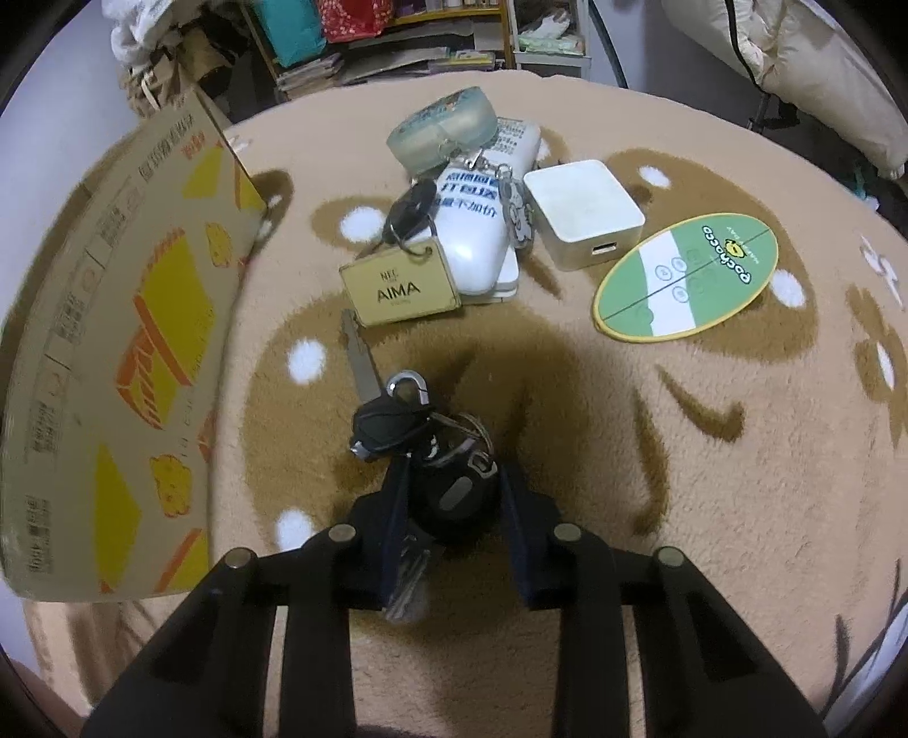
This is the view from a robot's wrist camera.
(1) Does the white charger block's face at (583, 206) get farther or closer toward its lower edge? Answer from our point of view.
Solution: Closer.
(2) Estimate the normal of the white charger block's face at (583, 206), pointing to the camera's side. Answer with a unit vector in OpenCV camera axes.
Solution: [-0.21, -0.30, -0.93]
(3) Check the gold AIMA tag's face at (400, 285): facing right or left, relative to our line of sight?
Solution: Left.
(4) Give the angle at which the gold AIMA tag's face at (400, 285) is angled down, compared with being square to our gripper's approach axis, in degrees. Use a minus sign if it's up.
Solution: 13
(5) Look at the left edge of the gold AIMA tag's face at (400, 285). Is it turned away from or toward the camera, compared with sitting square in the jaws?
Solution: Away from the camera.
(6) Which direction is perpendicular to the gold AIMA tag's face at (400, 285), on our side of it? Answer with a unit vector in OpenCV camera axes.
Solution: [-0.37, 0.42, -0.83]
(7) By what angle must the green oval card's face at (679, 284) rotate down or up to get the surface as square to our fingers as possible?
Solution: Turn it 34° down.
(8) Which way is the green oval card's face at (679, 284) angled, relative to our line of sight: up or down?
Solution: Up.
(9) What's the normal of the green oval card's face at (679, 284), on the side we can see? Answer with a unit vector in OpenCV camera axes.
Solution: [-0.18, -0.35, -0.92]
